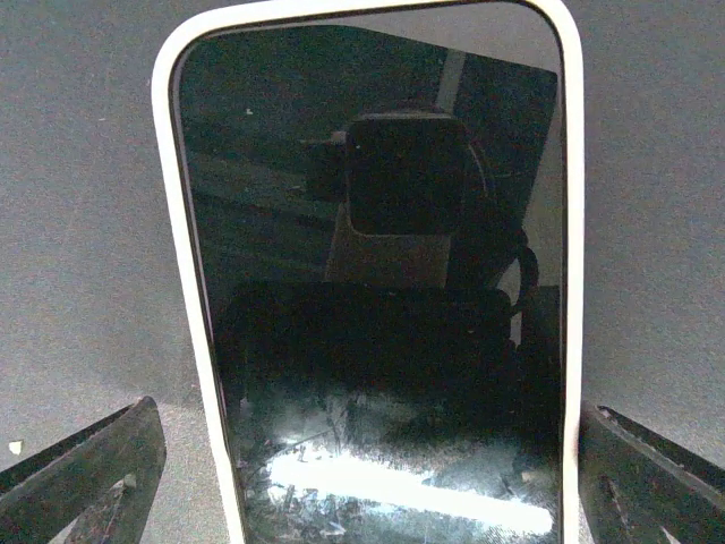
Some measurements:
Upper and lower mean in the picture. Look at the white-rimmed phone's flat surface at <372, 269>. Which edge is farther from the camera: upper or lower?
The lower edge
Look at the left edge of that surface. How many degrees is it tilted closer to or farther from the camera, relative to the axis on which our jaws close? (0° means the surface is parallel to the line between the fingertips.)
3 degrees farther from the camera
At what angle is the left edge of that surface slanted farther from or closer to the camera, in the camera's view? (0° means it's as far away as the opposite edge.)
3 degrees farther from the camera
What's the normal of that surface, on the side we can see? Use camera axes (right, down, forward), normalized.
x=-0.07, y=0.20, z=-0.98
